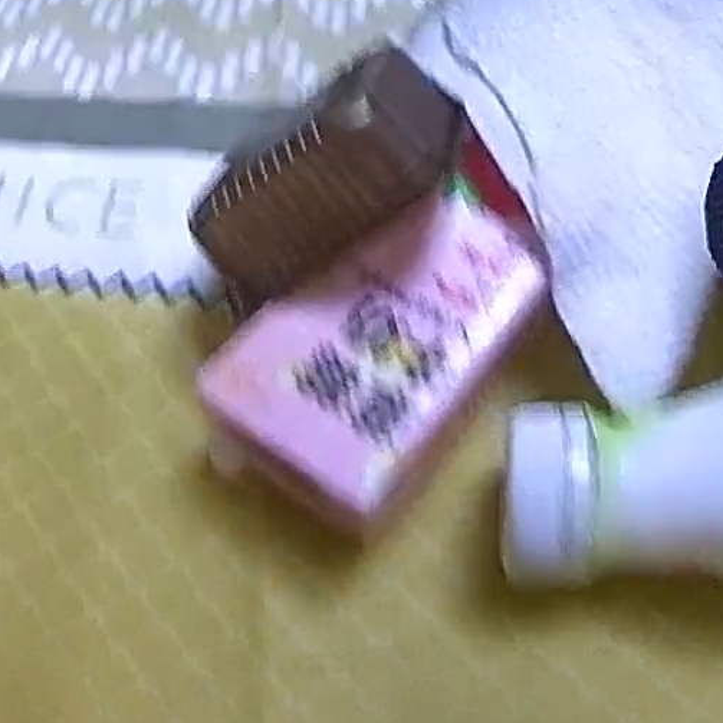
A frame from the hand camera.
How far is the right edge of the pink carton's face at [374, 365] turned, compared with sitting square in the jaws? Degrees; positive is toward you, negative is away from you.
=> 3
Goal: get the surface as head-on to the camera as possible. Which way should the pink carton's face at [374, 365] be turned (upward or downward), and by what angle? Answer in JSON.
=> {"turn": "down", "degrees": 23}
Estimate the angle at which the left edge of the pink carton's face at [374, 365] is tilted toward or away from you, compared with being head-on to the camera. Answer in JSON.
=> {"direction": "none", "degrees": 0}
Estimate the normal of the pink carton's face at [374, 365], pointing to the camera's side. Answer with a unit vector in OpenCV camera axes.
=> x=-0.01, y=-0.40, z=-0.92
